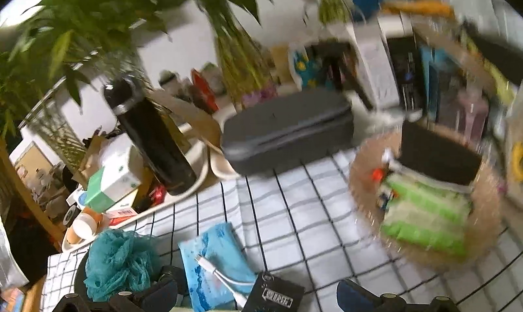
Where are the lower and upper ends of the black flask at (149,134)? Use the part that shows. (187,190) and (115,78)
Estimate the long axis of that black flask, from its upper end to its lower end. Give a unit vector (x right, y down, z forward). (0.27, 0.76, 0.59)
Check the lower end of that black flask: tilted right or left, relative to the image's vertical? Right
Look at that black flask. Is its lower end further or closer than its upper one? Further
